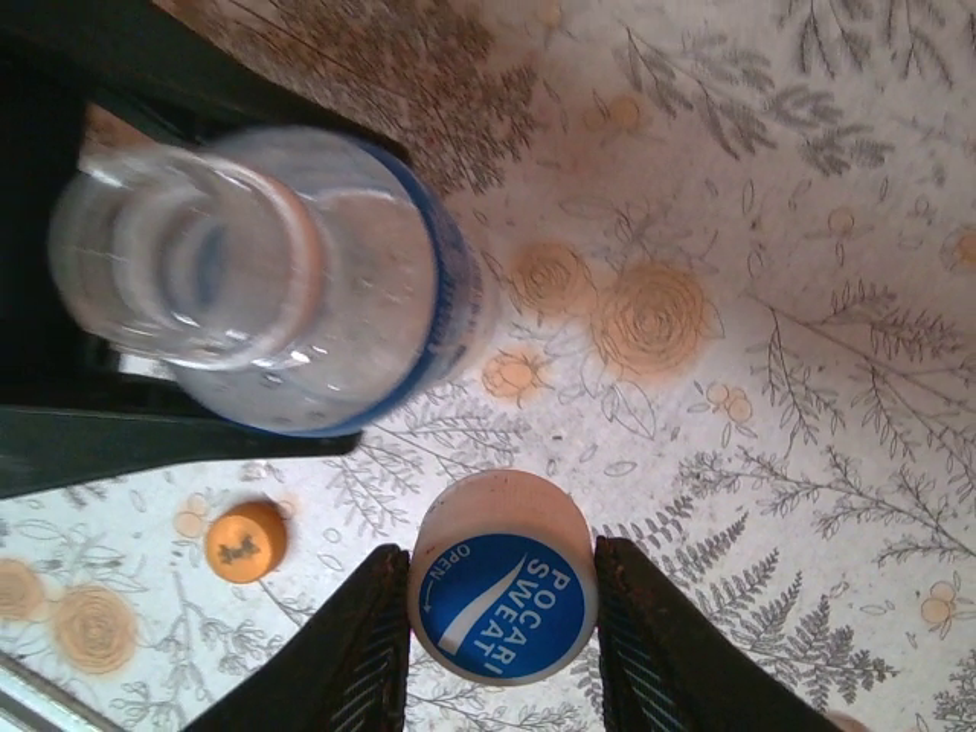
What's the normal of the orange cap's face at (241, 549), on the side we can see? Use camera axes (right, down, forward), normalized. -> [-0.04, 0.00, -1.00]
